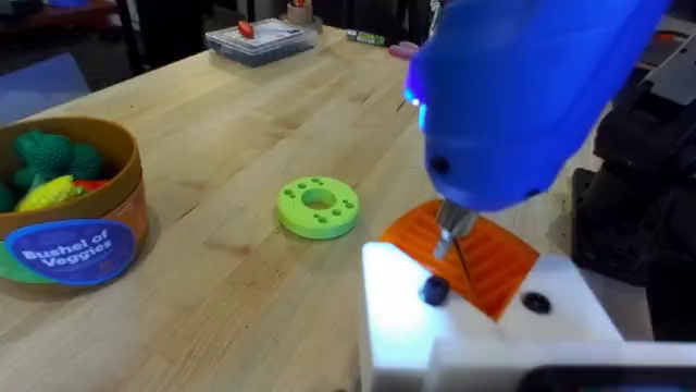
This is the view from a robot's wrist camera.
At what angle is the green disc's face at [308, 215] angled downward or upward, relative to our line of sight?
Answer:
Up by 49 degrees.
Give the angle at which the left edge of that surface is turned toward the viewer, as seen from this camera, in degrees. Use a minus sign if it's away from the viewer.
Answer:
3
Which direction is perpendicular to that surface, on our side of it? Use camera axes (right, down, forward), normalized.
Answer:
(0.10, -0.78, -0.61)
